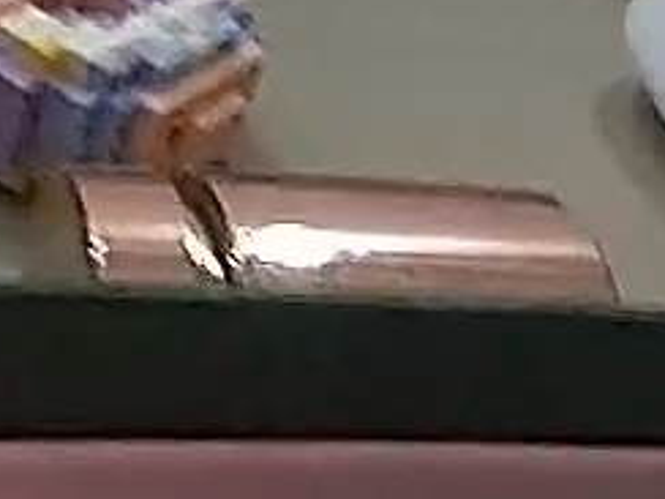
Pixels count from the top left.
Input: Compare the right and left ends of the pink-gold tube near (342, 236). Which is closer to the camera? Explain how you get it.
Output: Ends: right (616, 256); left (66, 225)
Axis, left to right (right, down, forward): [0.94, 0.04, 0.33]
Result: the left end
